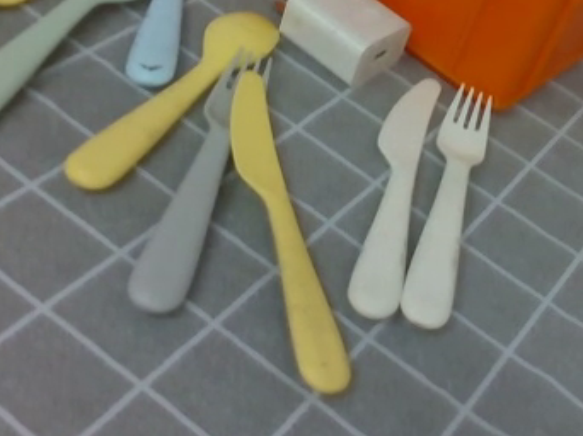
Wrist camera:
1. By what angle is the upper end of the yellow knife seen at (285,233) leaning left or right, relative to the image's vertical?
Left by 18 deg
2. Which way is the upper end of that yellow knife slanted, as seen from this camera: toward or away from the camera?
Away from the camera
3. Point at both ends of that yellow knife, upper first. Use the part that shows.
(233,76) and (336,392)
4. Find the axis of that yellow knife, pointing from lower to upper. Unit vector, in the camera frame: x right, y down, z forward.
(-0.25, -0.75, 0.61)
